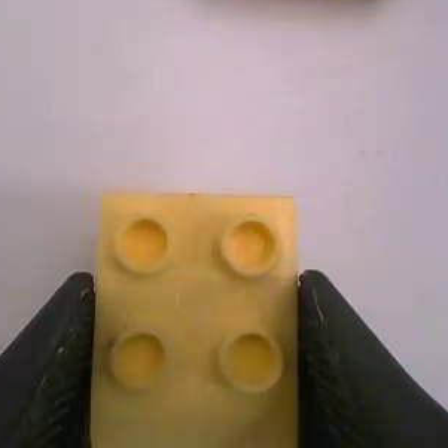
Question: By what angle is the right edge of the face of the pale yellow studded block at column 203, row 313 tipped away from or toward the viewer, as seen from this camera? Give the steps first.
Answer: Normal (right, down, forward): x=0.08, y=-0.07, z=-0.99
Result: Away by 3 deg

